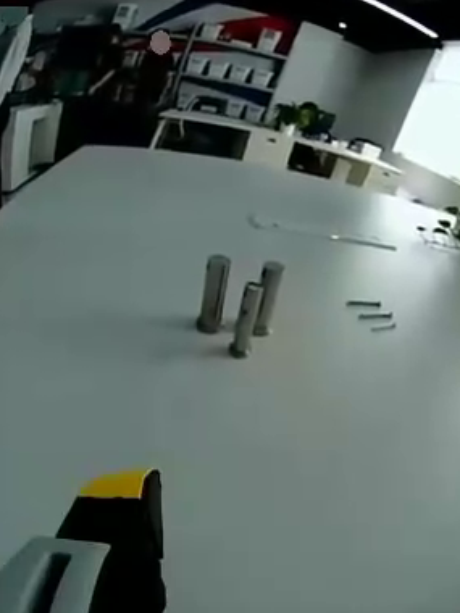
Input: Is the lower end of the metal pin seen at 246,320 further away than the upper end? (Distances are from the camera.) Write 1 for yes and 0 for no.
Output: 1
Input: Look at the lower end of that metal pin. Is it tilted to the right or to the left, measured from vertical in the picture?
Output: to the left
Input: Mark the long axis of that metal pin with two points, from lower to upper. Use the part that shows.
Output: 238,358 and 255,282
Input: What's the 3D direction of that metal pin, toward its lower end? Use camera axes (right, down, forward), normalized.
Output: [-0.17, 0.82, 0.54]
